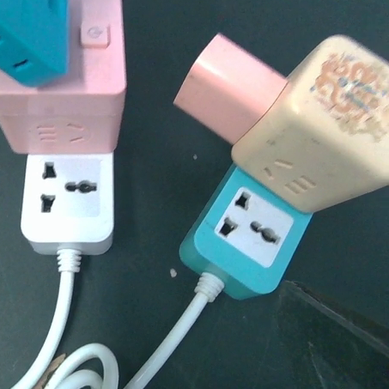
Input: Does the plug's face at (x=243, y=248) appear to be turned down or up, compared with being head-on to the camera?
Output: Up
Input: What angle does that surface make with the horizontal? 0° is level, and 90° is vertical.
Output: 1 degree
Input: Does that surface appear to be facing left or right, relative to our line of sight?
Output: Right
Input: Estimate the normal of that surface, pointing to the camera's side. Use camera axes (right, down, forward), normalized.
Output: (0.26, -0.34, -0.90)
